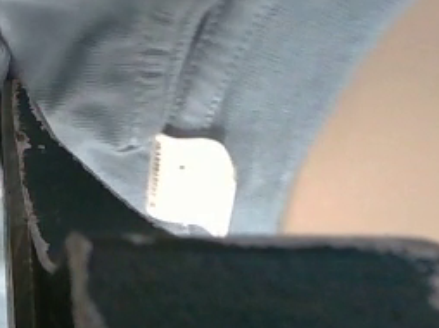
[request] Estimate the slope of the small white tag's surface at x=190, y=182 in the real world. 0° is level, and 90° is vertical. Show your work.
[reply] Normal (right, down, forward): x=0.02, y=0.60, z=-0.80
Up: x=-0.05, y=0.69, z=-0.72
Result: 8 deg.
